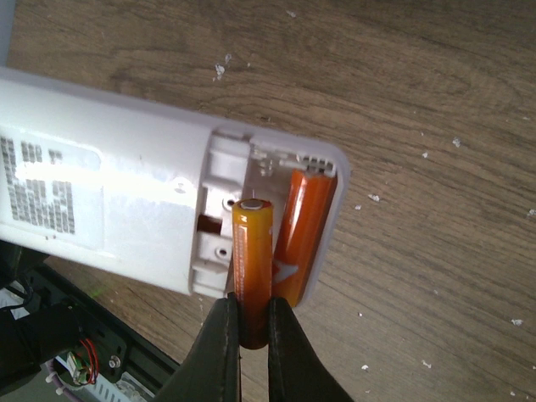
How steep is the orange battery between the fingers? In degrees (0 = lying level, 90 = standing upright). 12 degrees.
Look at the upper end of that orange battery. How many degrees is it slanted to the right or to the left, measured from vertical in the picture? 0 degrees.
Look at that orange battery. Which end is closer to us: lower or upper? Upper.
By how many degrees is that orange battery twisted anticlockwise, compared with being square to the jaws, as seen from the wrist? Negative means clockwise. -1
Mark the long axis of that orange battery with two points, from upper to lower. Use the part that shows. [253, 198] and [252, 348]
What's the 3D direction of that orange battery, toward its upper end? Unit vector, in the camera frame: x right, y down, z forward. [0.02, -0.95, -0.32]
